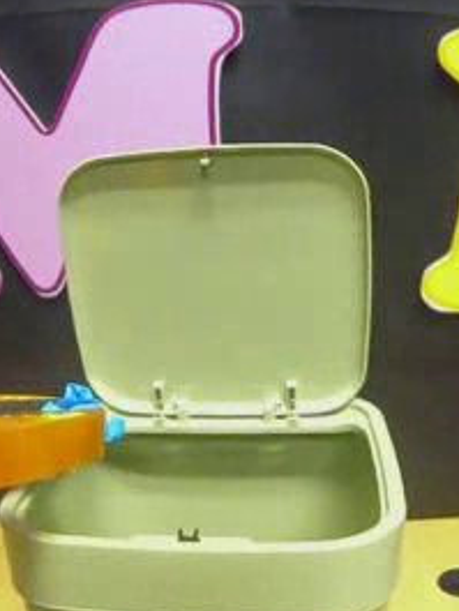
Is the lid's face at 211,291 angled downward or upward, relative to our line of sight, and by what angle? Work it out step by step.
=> Normal (right, down, forward): x=-0.12, y=0.33, z=-0.94
Result: downward by 18 degrees
